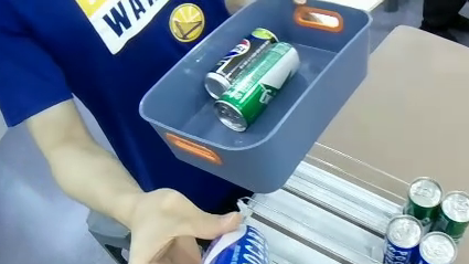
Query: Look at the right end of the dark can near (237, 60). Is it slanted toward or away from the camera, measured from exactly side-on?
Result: away
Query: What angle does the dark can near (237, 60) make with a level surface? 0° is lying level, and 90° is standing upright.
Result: 3°
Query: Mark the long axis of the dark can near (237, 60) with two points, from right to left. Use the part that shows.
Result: (269, 30) and (207, 91)
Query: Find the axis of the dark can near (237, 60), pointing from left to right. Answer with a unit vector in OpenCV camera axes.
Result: [0.56, -0.69, 0.46]
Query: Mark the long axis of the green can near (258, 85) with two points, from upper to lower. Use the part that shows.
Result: (294, 48) and (223, 123)
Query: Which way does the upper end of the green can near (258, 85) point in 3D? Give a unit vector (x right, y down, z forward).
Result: [0.58, -0.70, 0.42]
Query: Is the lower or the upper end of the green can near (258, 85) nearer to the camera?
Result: lower
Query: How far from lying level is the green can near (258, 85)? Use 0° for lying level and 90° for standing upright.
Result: 1°
